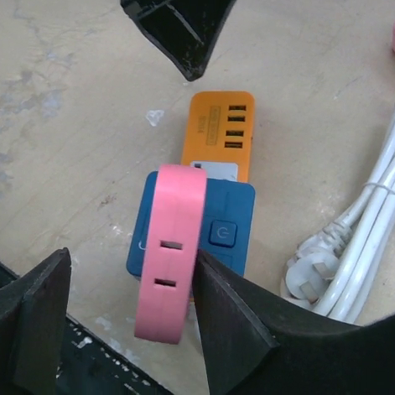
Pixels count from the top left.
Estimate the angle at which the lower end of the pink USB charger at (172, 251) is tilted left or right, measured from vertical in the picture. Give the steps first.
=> Ends: lower (159, 342); upper (183, 165)
Result: left by 8 deg
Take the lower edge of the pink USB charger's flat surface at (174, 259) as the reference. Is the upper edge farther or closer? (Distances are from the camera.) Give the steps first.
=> Normal (right, down, forward): (0.08, 0.11, -0.99)
Result: closer
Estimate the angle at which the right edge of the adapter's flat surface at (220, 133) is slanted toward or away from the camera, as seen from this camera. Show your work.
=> Normal (right, down, forward): (-0.08, -0.36, -0.93)
Result: toward the camera by 2 deg
